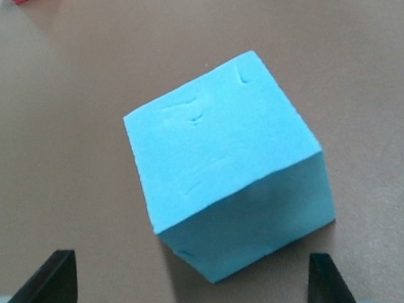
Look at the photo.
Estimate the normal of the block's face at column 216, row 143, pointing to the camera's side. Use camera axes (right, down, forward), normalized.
x=-0.33, y=-0.51, z=-0.80

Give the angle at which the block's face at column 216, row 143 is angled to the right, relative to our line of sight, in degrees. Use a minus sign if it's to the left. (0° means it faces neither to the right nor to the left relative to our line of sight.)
-21

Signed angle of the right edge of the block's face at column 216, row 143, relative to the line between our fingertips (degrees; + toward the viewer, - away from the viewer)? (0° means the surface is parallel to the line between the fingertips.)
17

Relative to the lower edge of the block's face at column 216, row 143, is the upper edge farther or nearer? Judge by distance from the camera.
Farther.

